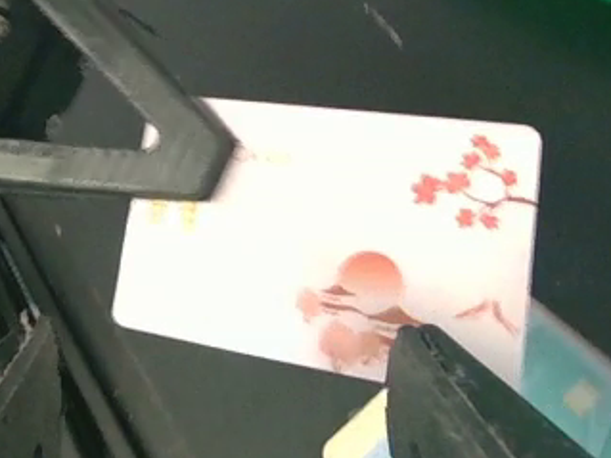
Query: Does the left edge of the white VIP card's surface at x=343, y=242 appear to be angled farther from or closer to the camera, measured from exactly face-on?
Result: Farther
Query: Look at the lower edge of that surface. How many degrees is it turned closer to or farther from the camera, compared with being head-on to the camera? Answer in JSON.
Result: {"direction": "closer", "degrees": 4}
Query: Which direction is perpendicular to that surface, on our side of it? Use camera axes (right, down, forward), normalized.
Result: x=-0.22, y=-0.08, z=-0.97
